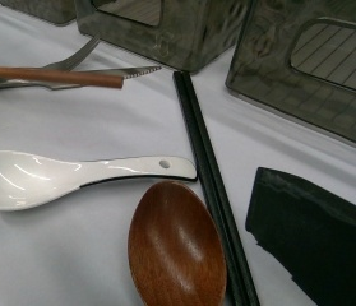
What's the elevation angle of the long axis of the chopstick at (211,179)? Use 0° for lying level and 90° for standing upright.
1 deg
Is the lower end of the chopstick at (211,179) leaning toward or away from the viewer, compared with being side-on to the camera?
toward
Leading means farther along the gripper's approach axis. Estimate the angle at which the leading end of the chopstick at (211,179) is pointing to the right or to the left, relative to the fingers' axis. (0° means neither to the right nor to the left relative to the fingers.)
right by 4 deg
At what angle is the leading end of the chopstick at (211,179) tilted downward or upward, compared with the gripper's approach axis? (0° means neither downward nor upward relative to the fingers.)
up by 31 deg
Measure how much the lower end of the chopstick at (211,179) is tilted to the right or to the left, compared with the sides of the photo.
right by 17 deg
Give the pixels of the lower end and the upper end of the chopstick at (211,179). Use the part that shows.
(249,305) and (179,70)
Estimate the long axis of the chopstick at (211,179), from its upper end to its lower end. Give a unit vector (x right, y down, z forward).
x=0.16, y=0.75, z=-0.64
